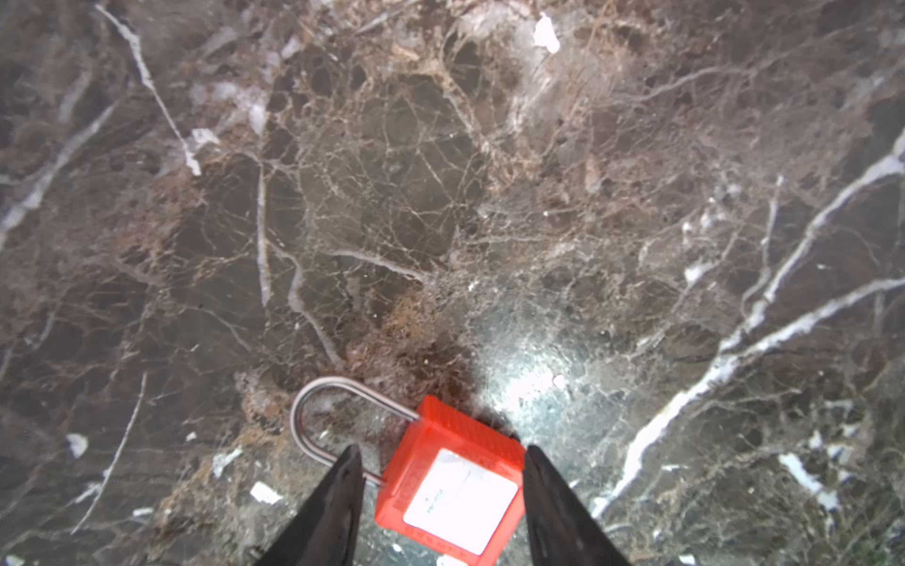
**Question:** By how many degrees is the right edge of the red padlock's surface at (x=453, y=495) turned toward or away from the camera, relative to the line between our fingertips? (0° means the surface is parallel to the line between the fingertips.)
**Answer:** away by 3°

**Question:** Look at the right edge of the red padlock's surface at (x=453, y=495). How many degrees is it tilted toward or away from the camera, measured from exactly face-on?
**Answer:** away by 7°

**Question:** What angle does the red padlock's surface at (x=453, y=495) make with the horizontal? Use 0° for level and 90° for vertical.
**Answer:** 1°

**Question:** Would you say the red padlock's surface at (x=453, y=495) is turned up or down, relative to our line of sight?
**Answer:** down

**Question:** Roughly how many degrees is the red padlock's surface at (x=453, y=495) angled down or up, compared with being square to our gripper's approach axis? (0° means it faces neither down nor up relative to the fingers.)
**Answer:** up by 20°

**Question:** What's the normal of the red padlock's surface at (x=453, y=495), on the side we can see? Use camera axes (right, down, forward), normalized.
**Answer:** x=0.10, y=0.11, z=-0.99

